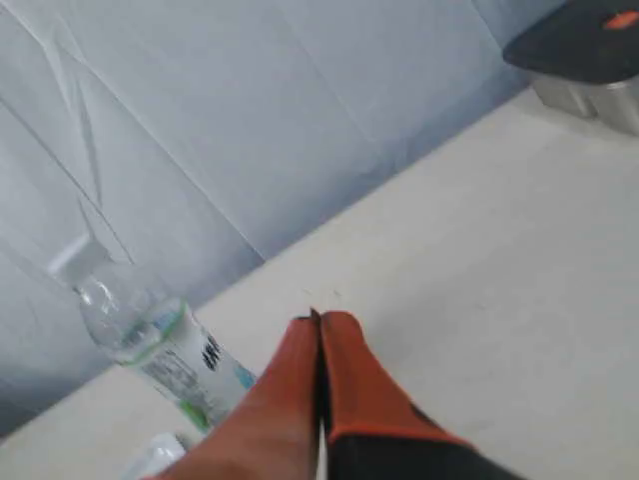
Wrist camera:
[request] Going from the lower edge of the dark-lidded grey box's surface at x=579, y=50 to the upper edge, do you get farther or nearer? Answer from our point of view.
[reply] Farther.
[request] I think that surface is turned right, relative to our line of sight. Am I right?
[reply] No.
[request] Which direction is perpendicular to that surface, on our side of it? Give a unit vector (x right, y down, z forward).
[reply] x=-0.59, y=-0.70, z=-0.41
